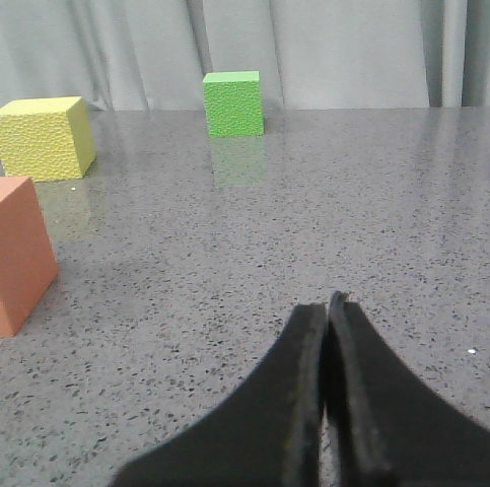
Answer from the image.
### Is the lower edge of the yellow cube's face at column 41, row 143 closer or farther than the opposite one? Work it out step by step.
Normal (right, down, forward): (0.10, 0.47, -0.88)
Result: Farther.

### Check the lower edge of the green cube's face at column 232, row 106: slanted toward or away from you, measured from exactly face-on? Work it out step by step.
Normal (right, down, forward): (0.02, 0.51, -0.86)
Result: Away.

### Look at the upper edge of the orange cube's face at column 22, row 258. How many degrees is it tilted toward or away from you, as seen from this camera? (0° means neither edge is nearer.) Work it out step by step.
Normal (right, down, forward): (1.00, -0.05, -0.07)
Result: 5 degrees away.

